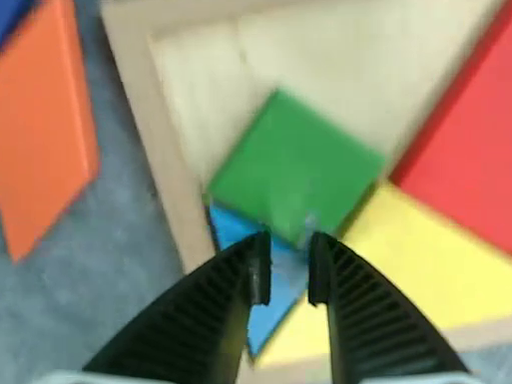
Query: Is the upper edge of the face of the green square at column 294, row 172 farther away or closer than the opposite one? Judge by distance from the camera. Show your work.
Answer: Normal (right, down, forward): (-0.07, 0.27, -0.96)
Result: closer
